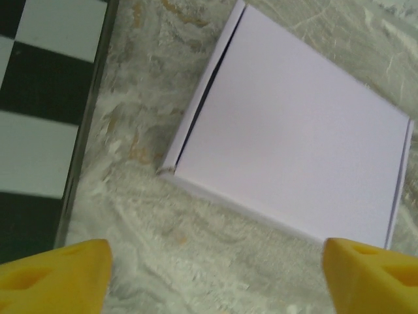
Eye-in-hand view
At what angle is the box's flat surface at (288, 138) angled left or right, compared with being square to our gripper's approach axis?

24 degrees right

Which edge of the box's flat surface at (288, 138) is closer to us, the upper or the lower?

lower

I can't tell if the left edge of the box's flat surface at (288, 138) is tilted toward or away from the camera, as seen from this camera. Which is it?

toward

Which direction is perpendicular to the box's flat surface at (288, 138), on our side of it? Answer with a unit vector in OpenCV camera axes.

x=0.33, y=-0.11, z=-0.94

